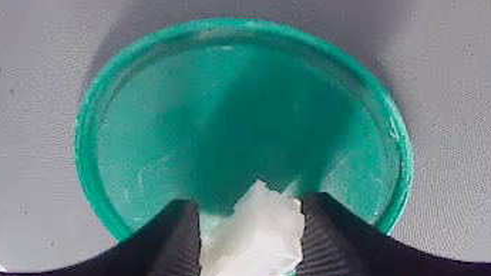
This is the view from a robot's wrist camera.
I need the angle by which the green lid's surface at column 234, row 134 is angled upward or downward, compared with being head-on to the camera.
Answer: 23° down
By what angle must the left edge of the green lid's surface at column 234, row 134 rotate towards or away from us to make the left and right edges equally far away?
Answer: turn it 7° towards us
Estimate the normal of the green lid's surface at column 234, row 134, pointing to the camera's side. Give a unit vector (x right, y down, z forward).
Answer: (-0.08, 0.39, -0.91)
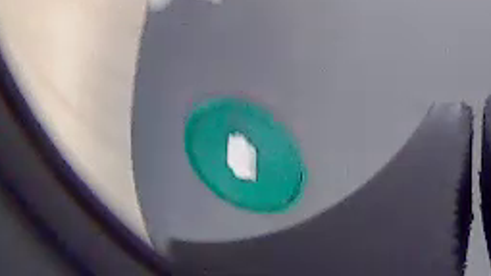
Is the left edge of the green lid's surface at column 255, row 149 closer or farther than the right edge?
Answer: farther
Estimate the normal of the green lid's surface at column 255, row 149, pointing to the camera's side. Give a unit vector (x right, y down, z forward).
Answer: (-0.32, -0.22, -0.92)
